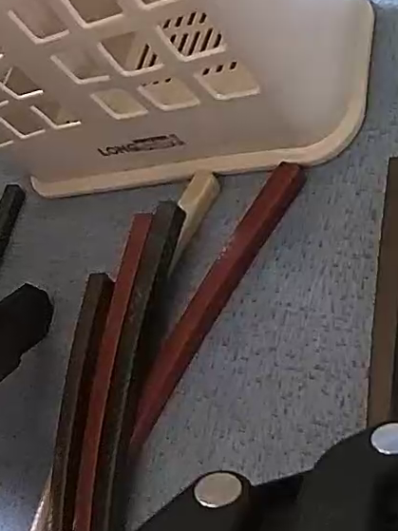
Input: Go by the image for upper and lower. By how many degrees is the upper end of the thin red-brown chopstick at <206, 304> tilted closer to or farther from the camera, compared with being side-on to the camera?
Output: 7 deg closer
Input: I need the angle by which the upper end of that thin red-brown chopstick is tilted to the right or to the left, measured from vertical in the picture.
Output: 31 deg right
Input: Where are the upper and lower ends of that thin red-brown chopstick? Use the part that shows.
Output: <297, 165> and <126, 447>
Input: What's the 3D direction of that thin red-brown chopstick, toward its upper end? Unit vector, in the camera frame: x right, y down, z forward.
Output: [0.56, -0.83, -0.07]
